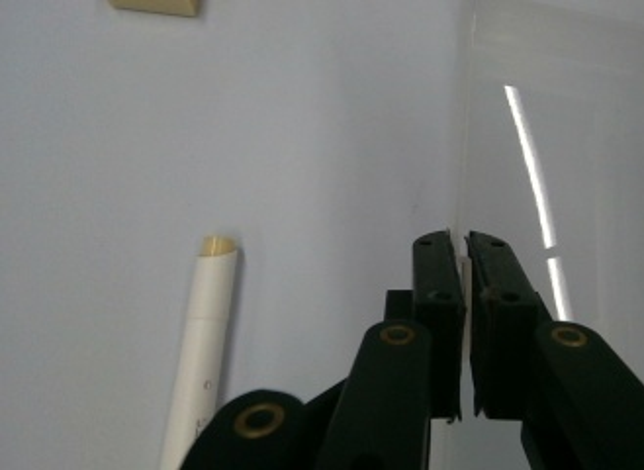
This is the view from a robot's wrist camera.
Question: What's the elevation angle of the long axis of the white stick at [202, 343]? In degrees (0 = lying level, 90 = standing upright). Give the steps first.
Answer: Ends: lower [178, 468]; upper [224, 235]
Axis, upper to lower (right, down, forward): (-0.12, 0.95, -0.29)
Up: (-0.02, -0.29, -0.96)
Result: 0 degrees

